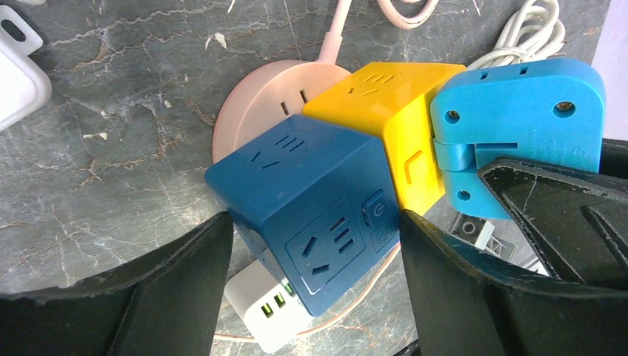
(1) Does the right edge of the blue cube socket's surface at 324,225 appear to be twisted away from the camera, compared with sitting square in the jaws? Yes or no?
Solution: yes
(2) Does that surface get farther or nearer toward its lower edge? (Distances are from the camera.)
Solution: farther
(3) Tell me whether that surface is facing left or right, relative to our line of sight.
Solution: right
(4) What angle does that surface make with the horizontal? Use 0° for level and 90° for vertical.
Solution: 4°
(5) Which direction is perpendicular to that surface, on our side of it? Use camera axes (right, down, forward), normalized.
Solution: [0.53, 0.25, -0.81]
